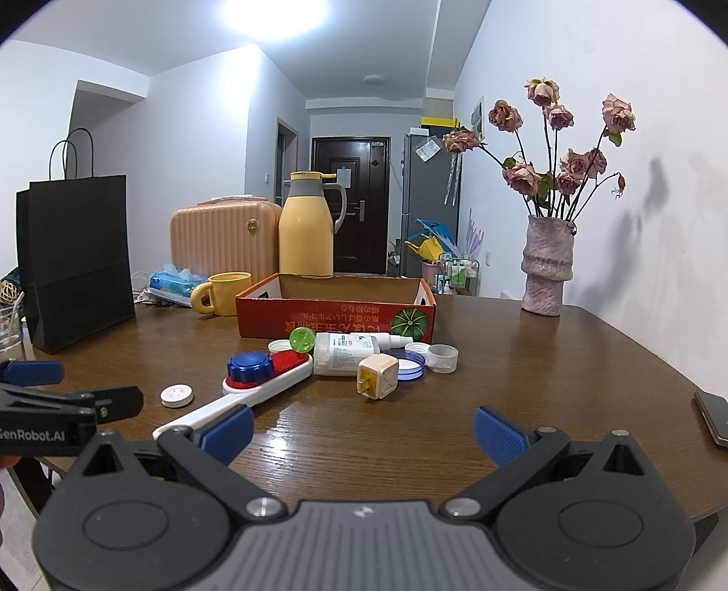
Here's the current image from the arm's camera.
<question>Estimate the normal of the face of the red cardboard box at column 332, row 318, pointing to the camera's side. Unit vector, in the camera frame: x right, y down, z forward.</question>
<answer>[-0.07, 0.28, -0.96]</answer>
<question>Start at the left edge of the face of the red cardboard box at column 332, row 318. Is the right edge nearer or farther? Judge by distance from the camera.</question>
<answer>Nearer</answer>
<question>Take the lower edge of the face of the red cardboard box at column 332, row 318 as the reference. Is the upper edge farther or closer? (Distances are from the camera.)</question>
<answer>Closer</answer>
